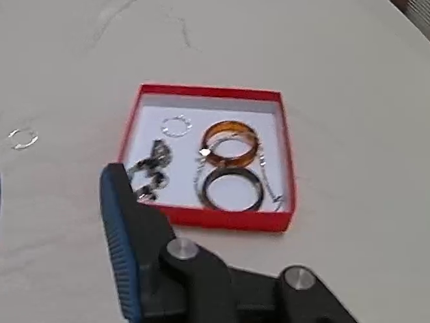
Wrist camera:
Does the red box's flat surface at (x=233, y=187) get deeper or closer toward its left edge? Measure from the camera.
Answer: Closer
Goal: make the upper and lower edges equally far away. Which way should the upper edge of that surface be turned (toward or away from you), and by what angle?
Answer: Turn it 39 deg toward me
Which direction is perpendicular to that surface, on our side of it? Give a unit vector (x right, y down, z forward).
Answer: x=0.08, y=-0.67, z=-0.74
